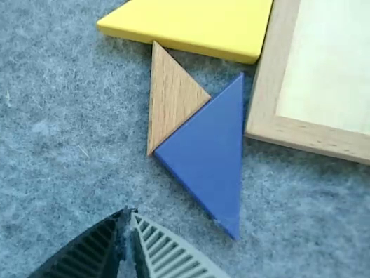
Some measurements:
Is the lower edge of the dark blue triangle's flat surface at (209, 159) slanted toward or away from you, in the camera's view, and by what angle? toward by 7°
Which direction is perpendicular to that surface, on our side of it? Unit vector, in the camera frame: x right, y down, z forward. x=0.05, y=-0.19, z=-0.98
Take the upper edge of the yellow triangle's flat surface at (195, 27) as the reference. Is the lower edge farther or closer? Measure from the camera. closer
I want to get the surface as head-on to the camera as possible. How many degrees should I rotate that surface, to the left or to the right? turn it left by 3°
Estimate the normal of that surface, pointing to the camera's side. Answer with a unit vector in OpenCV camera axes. x=0.03, y=-0.17, z=-0.99
